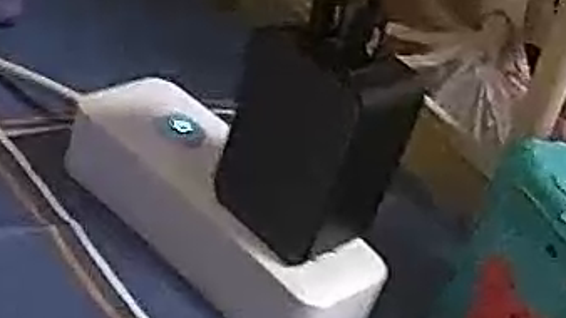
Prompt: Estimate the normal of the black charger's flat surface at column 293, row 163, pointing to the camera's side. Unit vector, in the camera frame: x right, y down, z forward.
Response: x=-0.57, y=0.30, z=-0.77

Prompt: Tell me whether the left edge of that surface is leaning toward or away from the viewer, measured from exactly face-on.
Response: Away

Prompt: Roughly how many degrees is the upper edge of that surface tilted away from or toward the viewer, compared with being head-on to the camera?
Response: Toward by 21 deg

